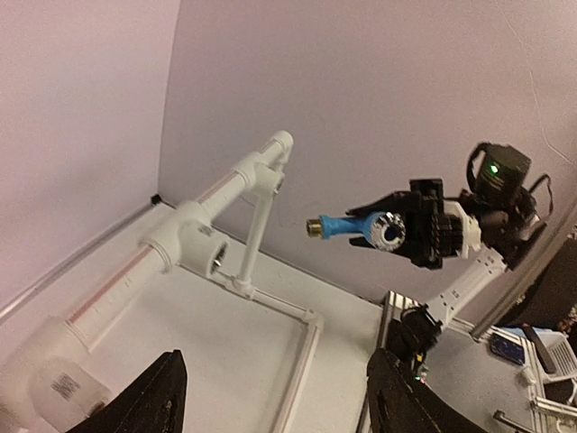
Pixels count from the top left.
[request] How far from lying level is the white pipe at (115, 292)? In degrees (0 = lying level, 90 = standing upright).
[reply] 3°.
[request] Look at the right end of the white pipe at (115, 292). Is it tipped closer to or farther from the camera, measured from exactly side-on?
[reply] Farther.
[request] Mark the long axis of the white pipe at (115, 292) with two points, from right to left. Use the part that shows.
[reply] (156, 253) and (75, 333)
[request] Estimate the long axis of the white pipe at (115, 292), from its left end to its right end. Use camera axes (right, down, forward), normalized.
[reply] x=0.34, y=-0.50, z=0.80
